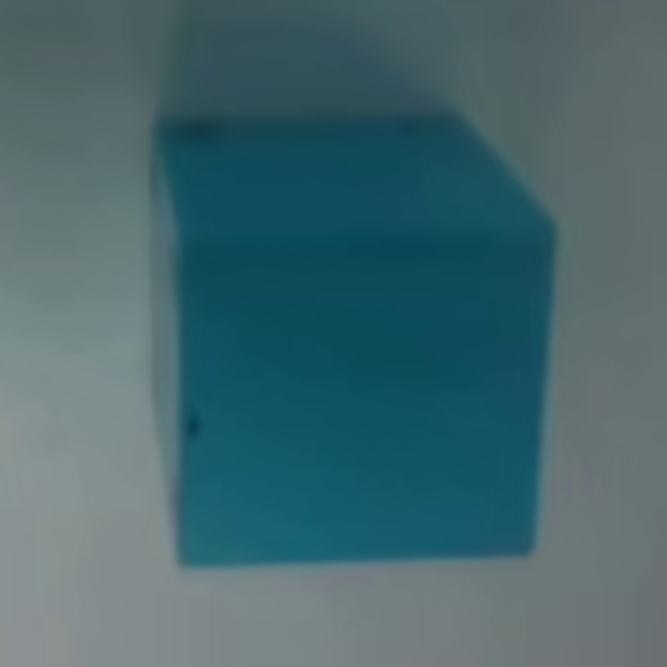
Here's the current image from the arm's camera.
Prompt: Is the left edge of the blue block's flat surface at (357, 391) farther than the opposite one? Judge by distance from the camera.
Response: no

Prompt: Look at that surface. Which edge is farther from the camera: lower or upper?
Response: the lower edge

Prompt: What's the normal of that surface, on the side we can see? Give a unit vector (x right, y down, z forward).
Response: x=0.16, y=0.28, z=-0.94

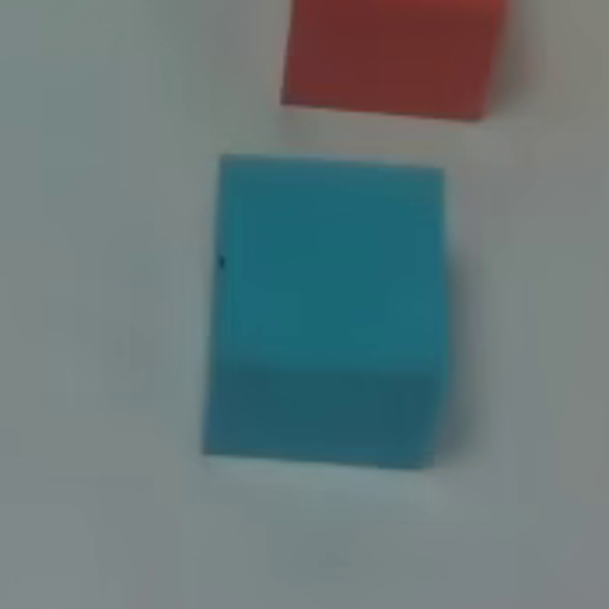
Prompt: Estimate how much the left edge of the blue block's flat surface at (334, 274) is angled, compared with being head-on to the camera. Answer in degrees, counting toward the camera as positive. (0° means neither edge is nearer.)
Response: 4

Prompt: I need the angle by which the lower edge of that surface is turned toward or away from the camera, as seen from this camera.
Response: toward the camera by 29 deg

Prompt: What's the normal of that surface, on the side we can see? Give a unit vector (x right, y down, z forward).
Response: x=0.05, y=-0.47, z=-0.88

